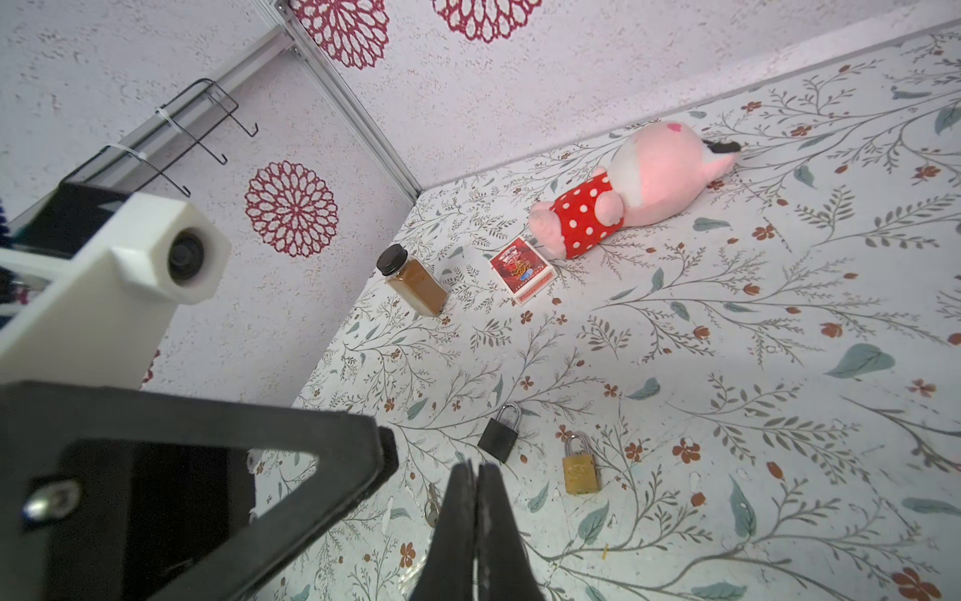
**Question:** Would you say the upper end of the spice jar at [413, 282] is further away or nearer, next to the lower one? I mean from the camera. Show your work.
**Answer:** Ends: upper [384, 250]; lower [440, 312]
Axis, lower to upper (right, down, forward): x=-0.52, y=-0.63, z=-0.58
Result: Nearer

